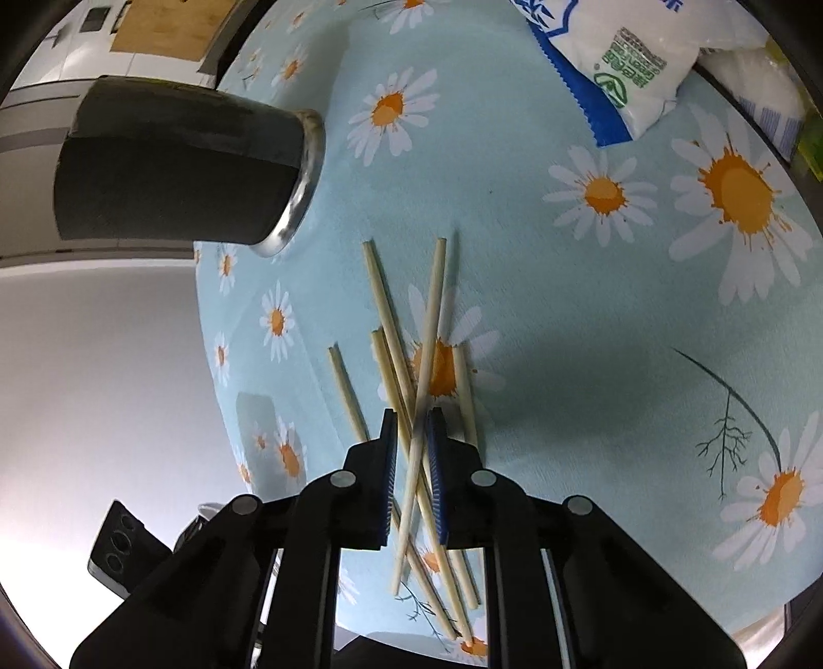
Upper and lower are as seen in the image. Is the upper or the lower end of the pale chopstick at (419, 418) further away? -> the lower end
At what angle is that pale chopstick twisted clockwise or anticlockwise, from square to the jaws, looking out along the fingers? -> clockwise by 6 degrees
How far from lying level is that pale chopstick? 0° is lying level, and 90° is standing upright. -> 1 degree
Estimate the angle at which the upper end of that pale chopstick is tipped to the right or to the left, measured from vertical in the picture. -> to the right by 7 degrees
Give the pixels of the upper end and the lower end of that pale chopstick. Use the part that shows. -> (441, 238) and (394, 595)
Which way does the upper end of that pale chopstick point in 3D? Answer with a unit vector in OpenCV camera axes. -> x=0.11, y=-0.98, z=-0.14
